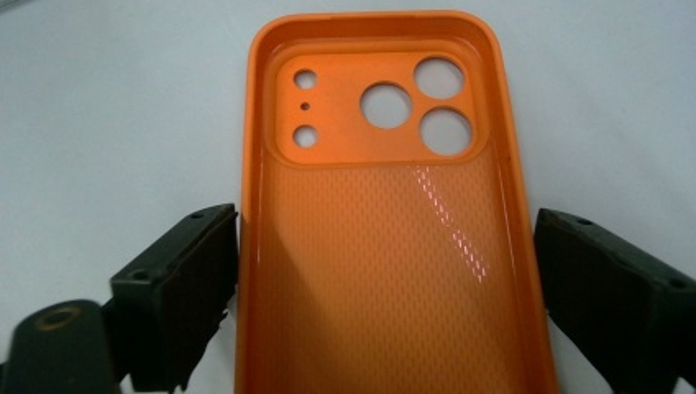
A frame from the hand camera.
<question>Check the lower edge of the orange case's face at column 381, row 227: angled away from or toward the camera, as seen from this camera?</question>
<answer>Toward</answer>
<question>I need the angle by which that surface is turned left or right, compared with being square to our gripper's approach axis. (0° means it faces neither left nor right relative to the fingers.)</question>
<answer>Left by 1 degree</answer>
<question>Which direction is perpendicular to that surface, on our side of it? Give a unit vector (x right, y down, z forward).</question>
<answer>x=0.00, y=-0.27, z=-0.96</answer>
